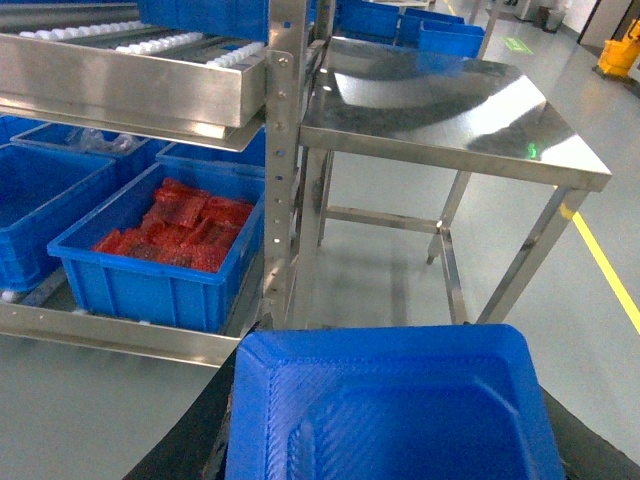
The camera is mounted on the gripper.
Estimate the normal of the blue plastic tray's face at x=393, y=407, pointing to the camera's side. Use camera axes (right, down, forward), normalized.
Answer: [-0.09, -0.39, -0.91]
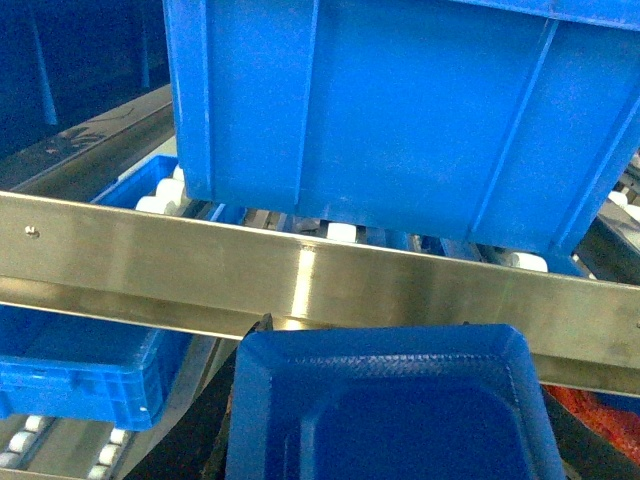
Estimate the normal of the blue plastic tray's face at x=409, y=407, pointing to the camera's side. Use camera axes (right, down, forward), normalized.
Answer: [0.02, -0.49, -0.87]
